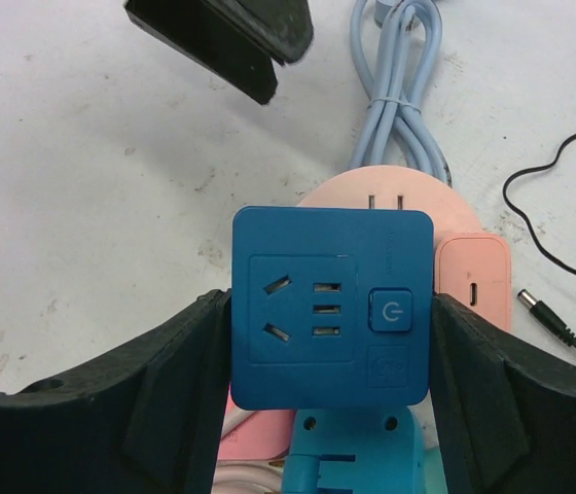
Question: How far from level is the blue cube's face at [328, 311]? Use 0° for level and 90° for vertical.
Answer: 21 deg

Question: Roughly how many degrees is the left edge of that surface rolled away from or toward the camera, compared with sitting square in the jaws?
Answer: toward by 6 deg

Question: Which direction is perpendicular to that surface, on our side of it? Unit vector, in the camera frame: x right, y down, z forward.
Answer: [0.00, -0.12, -0.99]

